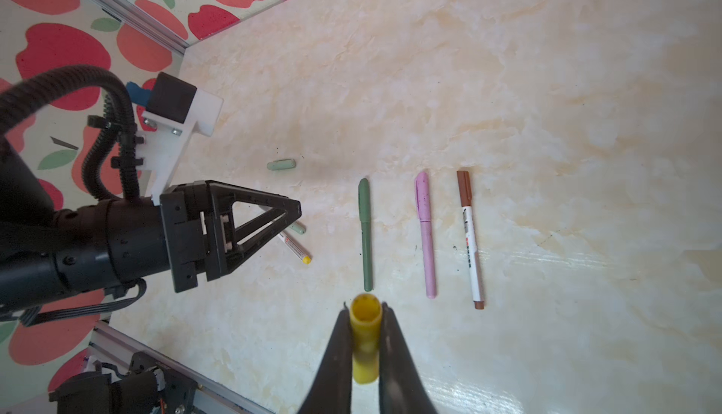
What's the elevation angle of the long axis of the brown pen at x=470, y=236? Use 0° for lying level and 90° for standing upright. 1 degree.
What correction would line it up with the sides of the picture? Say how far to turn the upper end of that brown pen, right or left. Turn it 7 degrees right.
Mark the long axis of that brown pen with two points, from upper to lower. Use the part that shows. x=462, y=170 and x=479, y=309
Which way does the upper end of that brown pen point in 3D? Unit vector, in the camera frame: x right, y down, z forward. (-0.01, -0.98, 0.18)
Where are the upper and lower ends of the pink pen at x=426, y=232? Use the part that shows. x=421, y=172 and x=432, y=298
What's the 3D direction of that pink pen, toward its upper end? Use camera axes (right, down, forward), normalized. (-0.03, -0.99, 0.16)
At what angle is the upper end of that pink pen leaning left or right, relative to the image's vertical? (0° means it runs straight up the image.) 5 degrees left.
